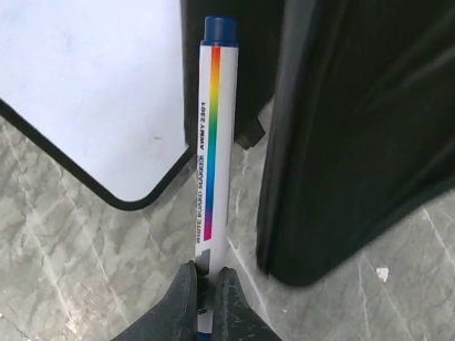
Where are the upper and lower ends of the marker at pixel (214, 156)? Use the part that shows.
(219, 16) and (209, 285)
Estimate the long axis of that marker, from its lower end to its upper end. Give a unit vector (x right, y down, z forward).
(0.05, -0.97, -0.24)
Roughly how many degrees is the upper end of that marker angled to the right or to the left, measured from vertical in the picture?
Right by 2 deg
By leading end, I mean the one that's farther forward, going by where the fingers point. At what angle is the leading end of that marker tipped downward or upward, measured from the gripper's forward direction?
Up by 60 deg
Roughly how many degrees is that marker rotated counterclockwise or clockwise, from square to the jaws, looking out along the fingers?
CW by 3 deg
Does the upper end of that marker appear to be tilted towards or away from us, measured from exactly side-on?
Towards
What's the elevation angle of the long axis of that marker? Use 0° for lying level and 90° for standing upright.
30 deg
